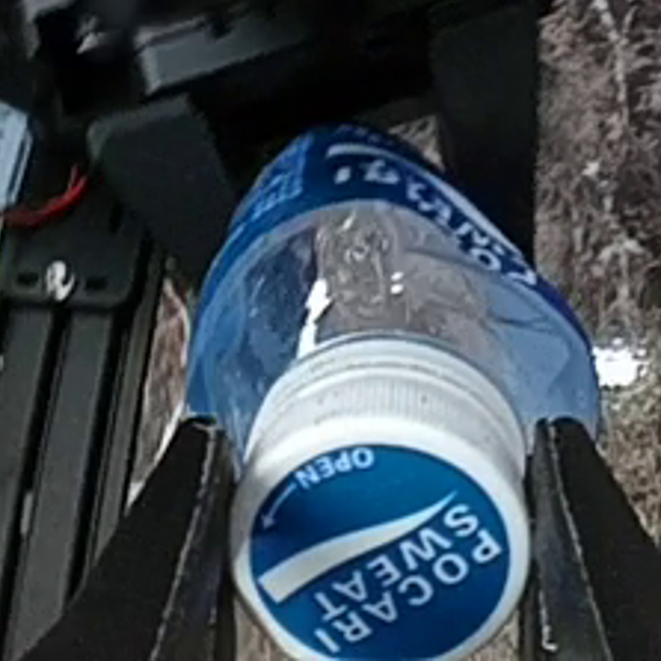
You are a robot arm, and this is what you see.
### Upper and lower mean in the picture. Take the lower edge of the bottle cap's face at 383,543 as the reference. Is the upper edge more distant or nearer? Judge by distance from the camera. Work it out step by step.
Normal (right, down, forward): [-0.09, 0.33, -0.94]
Result: Nearer.

